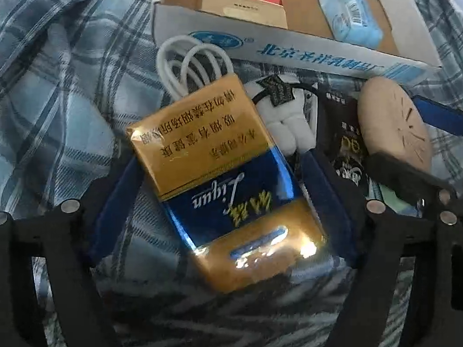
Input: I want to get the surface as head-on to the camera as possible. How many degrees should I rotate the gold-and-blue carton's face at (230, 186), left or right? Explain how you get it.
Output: Normal (right, down, forward): (0.05, 0.09, -0.99)
Result: turn it left by 3 degrees
